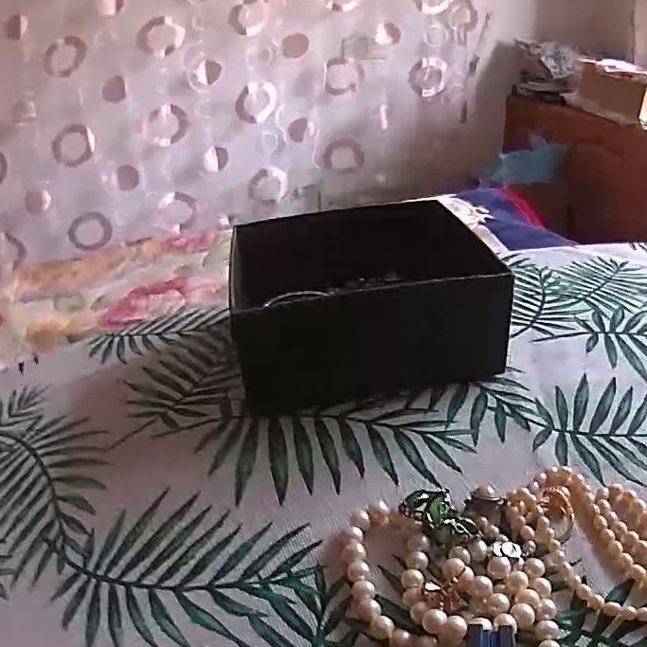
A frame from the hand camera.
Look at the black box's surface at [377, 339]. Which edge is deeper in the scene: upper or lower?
lower

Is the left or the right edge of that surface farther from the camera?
right

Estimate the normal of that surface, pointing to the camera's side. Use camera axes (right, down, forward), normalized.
(0.14, 0.47, -0.87)

